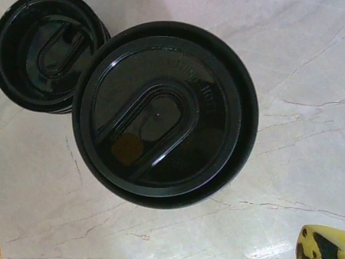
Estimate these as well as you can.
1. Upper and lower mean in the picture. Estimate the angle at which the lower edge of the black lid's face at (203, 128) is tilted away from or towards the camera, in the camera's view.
2° away.
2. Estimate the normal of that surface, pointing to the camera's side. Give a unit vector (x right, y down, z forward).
x=-0.08, y=0.04, z=-1.00
